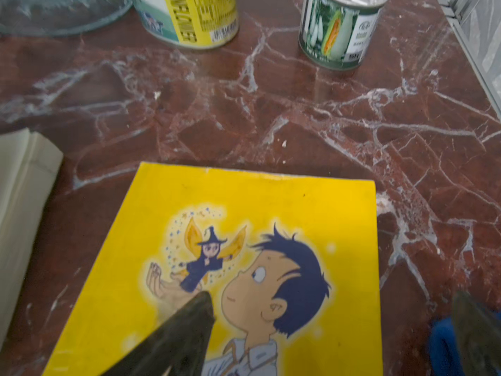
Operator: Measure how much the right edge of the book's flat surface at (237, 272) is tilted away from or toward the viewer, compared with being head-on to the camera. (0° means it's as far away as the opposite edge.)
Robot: toward by 9°
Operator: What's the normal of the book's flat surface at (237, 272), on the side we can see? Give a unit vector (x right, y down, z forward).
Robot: (-0.12, -0.37, -0.92)
